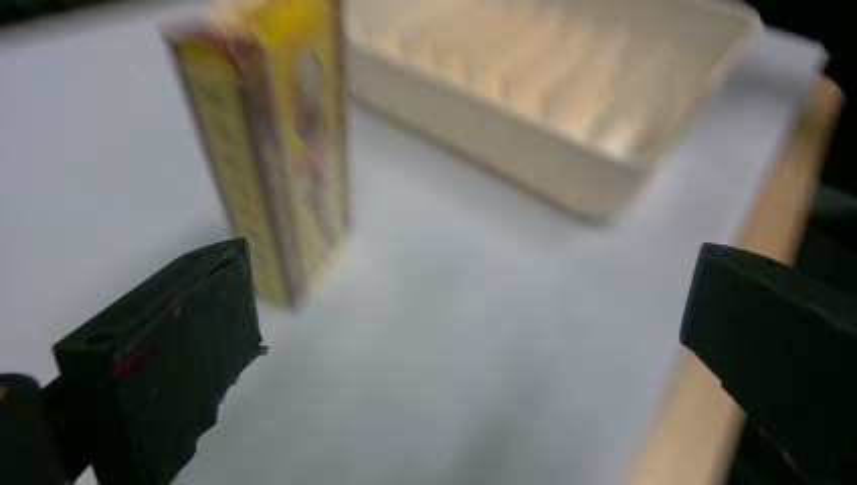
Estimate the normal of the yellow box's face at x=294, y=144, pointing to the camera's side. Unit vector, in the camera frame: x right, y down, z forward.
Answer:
(0.90, 0.38, -0.20)
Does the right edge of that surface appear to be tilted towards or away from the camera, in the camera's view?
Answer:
Away.
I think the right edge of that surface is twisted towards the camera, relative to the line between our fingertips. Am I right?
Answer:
Nope.
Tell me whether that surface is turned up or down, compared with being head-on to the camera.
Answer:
Down.
